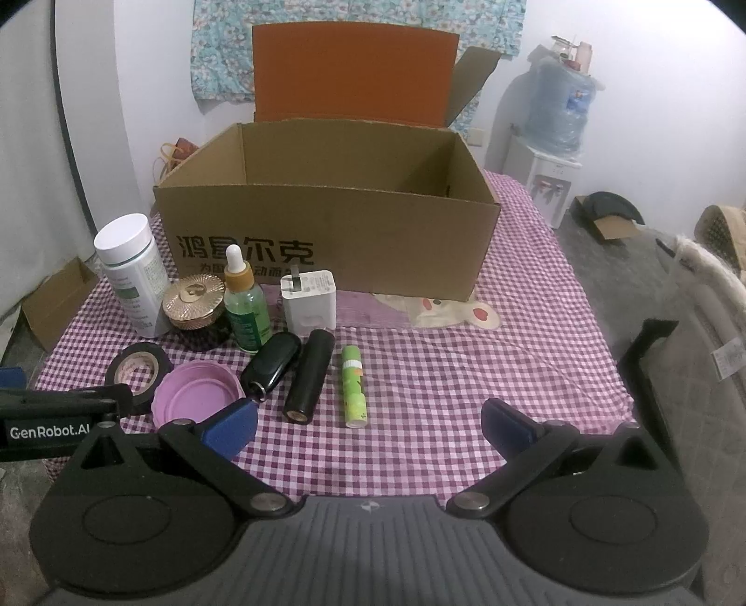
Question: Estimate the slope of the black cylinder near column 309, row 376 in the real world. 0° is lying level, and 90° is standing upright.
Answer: 0°.

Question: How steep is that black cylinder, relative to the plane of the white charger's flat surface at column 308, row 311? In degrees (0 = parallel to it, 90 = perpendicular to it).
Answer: 67°.

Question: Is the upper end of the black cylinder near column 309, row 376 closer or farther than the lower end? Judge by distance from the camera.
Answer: Farther.

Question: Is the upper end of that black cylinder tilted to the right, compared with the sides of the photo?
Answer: Yes.

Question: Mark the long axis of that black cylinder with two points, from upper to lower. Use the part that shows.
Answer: column 324, row 329 and column 294, row 423

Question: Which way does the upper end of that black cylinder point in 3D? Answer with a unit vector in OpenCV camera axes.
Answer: x=0.16, y=-0.69, z=0.71

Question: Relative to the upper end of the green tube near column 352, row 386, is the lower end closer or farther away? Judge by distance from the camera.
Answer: Closer.

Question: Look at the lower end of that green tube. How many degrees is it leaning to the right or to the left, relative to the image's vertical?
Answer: 5° to the right.

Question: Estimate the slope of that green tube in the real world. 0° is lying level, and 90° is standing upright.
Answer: 0°.

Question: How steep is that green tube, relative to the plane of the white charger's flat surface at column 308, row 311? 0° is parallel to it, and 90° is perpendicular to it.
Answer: 82°.

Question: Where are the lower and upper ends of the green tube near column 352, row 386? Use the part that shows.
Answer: column 356, row 428 and column 349, row 345

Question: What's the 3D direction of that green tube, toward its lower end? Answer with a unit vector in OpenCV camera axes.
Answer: x=0.10, y=0.70, z=-0.70

